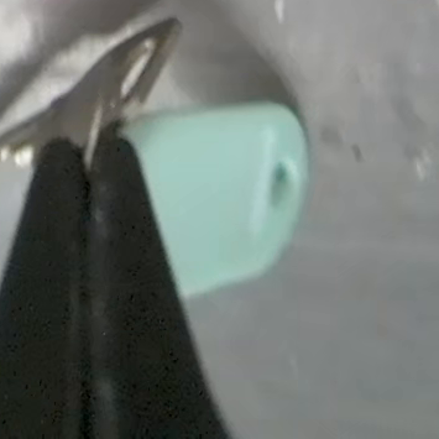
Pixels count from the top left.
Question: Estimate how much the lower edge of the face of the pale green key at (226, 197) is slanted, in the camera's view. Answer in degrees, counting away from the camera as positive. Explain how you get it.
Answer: Normal (right, down, forward): [0.31, 0.64, -0.71]
Result: 41

